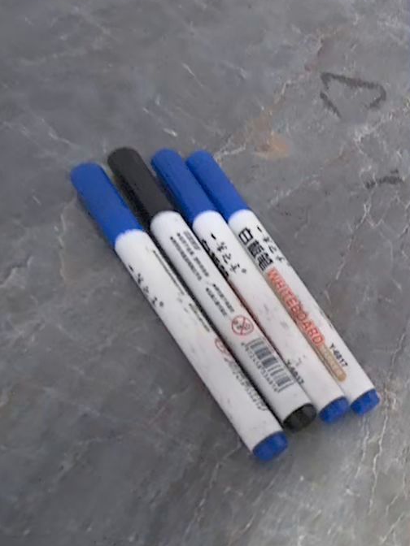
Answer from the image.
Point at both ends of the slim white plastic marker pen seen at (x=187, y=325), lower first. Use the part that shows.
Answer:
(x=276, y=456) and (x=78, y=166)
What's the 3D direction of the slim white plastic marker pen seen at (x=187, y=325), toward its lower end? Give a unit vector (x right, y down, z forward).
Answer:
[0.47, 0.73, -0.49]
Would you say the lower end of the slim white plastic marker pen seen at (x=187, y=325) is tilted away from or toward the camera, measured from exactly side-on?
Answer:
toward
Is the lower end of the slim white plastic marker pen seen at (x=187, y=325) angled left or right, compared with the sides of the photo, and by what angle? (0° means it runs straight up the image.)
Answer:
right by 34 deg
